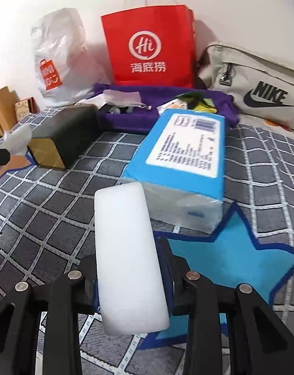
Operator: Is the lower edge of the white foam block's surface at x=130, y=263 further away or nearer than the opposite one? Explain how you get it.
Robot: Normal (right, down, forward): (-0.04, -0.59, -0.81)
Result: nearer
